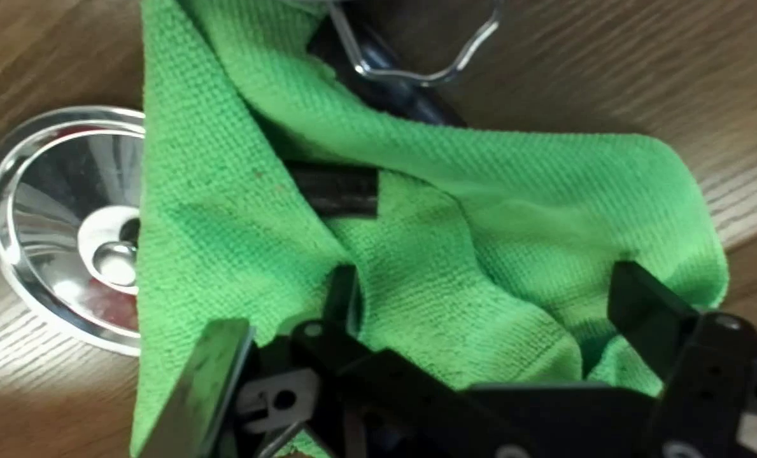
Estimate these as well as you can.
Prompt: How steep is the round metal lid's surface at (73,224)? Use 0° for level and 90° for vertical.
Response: 0 deg

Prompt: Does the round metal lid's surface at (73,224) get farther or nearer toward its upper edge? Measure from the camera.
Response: nearer

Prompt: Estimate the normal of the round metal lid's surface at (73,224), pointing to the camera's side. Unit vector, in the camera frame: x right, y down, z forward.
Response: [-0.06, 0.48, -0.88]

